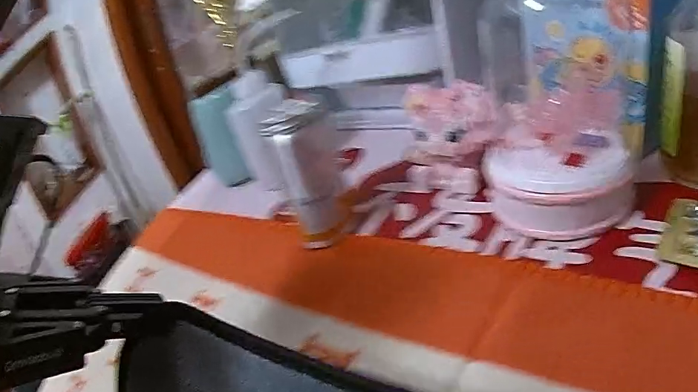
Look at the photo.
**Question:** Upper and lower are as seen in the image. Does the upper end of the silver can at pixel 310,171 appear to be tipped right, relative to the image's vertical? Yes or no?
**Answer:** no

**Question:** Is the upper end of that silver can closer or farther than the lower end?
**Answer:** closer

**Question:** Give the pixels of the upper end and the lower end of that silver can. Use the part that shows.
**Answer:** 289,98 and 335,242

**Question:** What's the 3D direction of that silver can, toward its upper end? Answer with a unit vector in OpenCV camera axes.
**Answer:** [-0.32, -0.88, -0.36]

